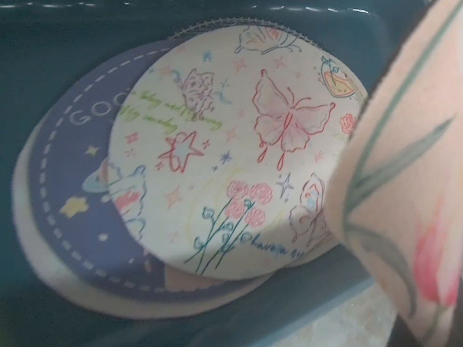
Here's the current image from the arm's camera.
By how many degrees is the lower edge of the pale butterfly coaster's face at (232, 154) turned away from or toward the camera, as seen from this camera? 6 deg toward the camera
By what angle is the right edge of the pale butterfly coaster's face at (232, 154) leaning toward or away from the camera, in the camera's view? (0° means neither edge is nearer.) 3 deg away from the camera
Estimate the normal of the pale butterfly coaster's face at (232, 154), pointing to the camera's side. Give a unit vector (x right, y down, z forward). [0.04, -0.05, -1.00]
